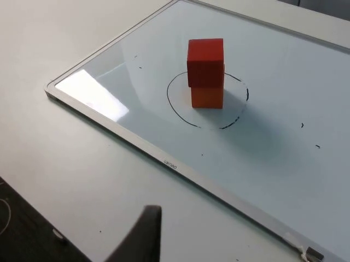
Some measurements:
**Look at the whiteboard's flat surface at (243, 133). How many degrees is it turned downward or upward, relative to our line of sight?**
41 degrees up

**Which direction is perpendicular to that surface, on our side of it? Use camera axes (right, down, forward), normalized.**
[-0.07, -0.67, -0.74]

